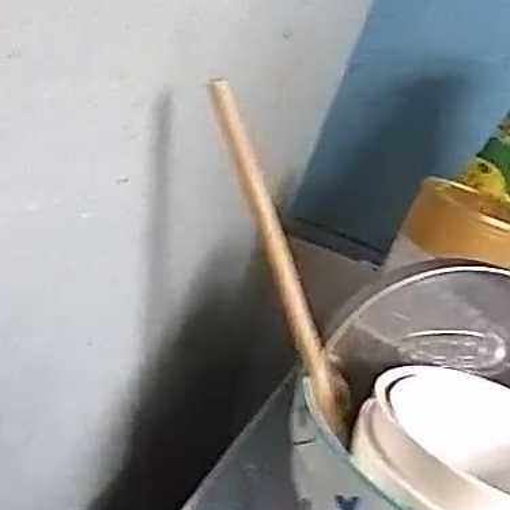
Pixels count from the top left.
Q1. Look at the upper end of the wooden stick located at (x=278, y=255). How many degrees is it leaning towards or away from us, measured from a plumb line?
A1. Towards by 7°

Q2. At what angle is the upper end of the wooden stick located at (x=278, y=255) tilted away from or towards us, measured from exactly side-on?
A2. Towards by 24°

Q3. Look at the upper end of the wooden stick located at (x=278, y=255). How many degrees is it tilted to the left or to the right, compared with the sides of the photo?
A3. Left by 19°

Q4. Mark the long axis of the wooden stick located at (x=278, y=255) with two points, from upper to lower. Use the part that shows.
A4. (x=213, y=81) and (x=338, y=435)

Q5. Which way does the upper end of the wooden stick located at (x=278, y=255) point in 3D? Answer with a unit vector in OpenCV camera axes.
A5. x=-0.30, y=-0.88, z=-0.38

